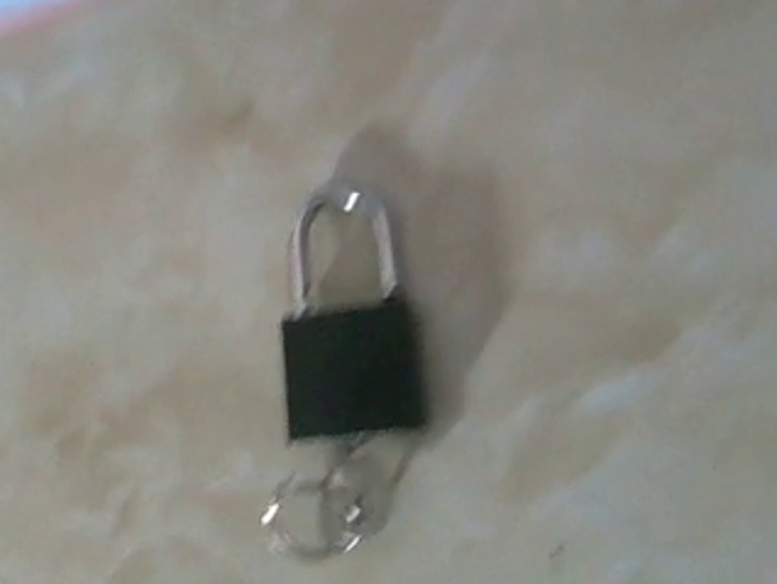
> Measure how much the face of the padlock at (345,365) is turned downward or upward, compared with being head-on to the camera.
2° up.
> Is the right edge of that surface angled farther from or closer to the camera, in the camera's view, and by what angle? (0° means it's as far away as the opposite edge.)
16° closer.
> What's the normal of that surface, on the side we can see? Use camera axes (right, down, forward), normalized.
x=-0.24, y=-0.09, z=-0.97
